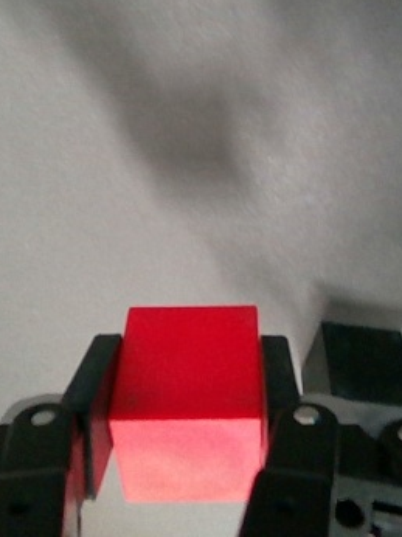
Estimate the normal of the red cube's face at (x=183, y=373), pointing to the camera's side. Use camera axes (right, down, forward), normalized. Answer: [-0.04, -0.75, -0.66]
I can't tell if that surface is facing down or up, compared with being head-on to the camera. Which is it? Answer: Up.
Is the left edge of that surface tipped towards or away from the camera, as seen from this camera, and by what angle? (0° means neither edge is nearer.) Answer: Away by 4°.
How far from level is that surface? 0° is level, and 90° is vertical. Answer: 87°.
